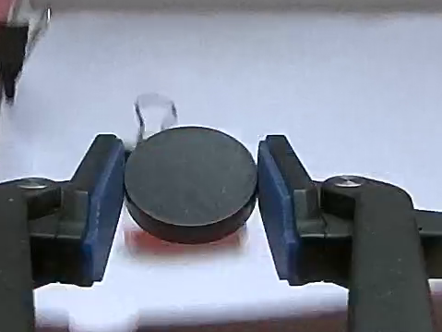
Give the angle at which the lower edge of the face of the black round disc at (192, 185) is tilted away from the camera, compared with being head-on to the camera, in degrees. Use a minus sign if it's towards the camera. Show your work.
Normal (right, down, forward): x=0.04, y=-0.57, z=-0.82
Result: -33
